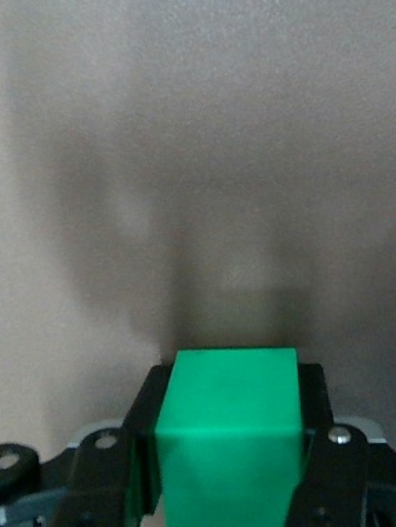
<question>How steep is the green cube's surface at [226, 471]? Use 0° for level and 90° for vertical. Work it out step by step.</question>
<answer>Normal (right, down, forward): (-0.12, 0.36, -0.92)
Up: (-0.12, 0.38, -0.92)
Result: 1 deg</answer>
